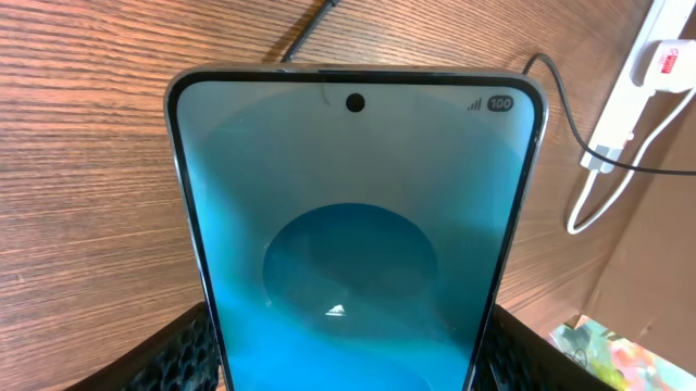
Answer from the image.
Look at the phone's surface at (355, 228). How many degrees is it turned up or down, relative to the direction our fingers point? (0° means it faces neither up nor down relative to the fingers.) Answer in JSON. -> {"direction": "none", "degrees": 0}
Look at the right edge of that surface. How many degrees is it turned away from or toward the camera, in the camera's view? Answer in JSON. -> {"direction": "toward", "degrees": 1}
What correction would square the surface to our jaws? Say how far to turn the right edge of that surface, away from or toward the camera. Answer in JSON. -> {"turn": "away", "degrees": 1}
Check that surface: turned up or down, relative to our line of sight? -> down
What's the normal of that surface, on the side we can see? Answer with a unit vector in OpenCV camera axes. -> (-0.03, 0.44, -0.90)
